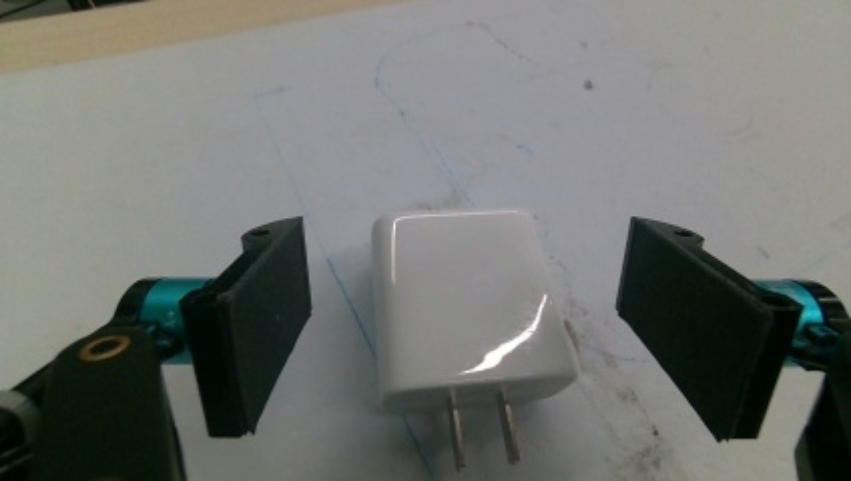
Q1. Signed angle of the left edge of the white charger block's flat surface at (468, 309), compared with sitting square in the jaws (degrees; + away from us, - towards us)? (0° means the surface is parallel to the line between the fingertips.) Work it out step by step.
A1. Normal (right, down, forward): [0.09, -0.55, -0.83]
Line between the fingertips: [1.00, 0.00, 0.00]
Result: -5

